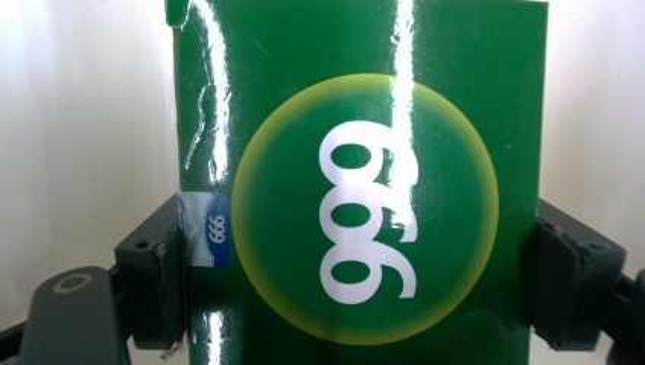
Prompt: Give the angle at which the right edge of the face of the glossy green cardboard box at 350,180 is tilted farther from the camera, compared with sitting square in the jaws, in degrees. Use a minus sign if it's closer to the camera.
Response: 1

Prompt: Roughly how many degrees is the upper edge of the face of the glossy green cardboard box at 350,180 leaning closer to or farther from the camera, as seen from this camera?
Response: 6° closer.

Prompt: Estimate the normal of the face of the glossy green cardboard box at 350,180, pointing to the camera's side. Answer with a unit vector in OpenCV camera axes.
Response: [0.03, 0.11, -0.99]

